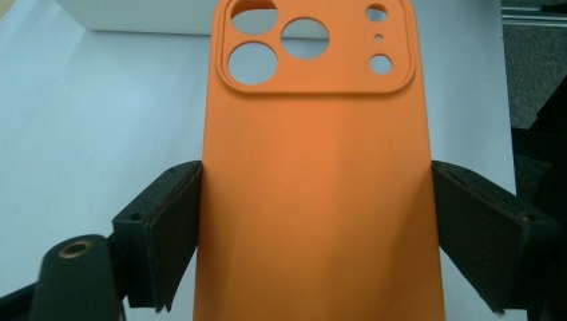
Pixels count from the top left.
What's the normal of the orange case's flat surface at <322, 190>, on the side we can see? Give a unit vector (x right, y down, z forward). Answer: [-0.01, -0.20, -0.98]
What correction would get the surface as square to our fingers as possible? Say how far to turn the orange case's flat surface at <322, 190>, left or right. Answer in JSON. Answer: {"turn": "none", "degrees": 0}
